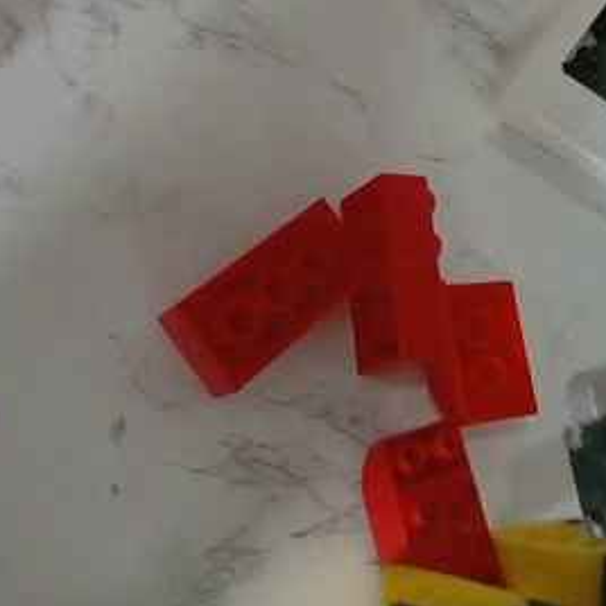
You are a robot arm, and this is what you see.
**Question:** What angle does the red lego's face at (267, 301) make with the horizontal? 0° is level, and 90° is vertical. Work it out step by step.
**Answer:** Normal (right, down, forward): [0.48, -0.10, -0.87]
Up: [0.41, -0.20, -0.89]
Result: 7°

